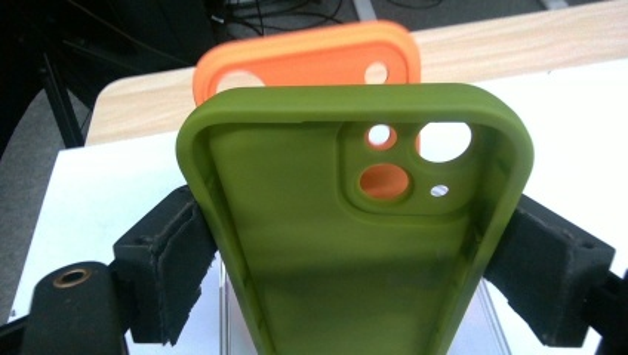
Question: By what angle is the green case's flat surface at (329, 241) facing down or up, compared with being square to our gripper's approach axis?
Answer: down by 12 degrees

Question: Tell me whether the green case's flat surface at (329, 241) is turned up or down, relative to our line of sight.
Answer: down

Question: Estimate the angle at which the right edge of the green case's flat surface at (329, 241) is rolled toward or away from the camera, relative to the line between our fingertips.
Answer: toward the camera by 2 degrees

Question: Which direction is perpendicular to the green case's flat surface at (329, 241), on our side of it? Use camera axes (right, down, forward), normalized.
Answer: x=-0.04, y=0.51, z=-0.86

